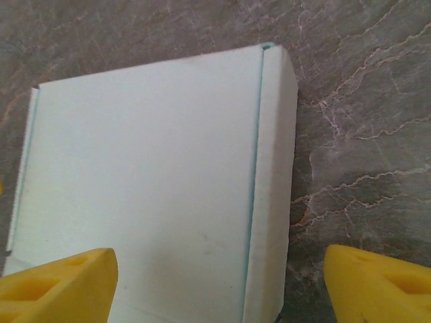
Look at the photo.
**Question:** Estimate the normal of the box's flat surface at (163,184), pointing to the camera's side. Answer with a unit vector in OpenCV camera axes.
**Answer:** (-0.44, -0.10, -0.89)

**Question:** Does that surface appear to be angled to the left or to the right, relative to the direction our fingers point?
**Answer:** to the left

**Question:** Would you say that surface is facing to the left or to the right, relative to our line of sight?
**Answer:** to the left

